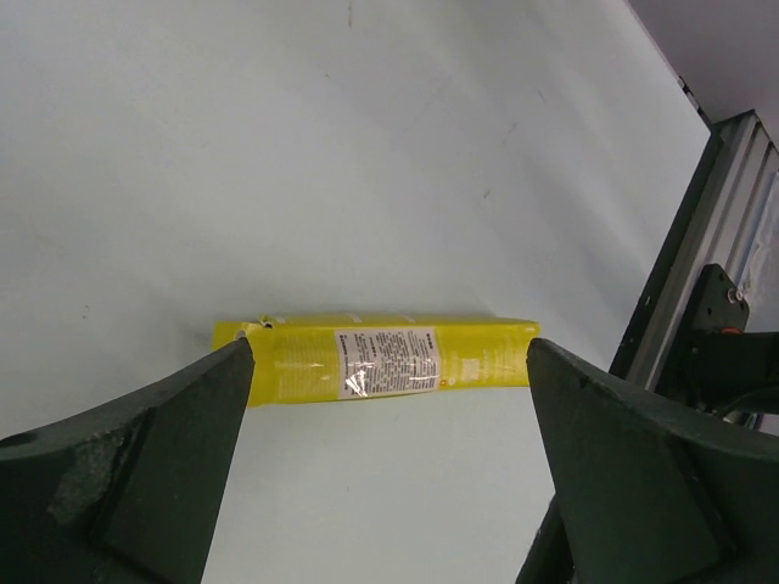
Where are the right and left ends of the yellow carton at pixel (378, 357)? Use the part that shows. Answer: (540, 349) and (213, 363)
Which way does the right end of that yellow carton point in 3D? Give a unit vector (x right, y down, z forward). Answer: [0.89, 0.02, 0.46]
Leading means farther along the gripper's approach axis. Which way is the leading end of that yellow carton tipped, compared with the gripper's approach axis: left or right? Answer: Right.
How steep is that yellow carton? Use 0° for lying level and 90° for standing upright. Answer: 1°.
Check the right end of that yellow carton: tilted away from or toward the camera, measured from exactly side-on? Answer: Away from the camera.
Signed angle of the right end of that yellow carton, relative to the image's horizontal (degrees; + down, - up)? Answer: -2
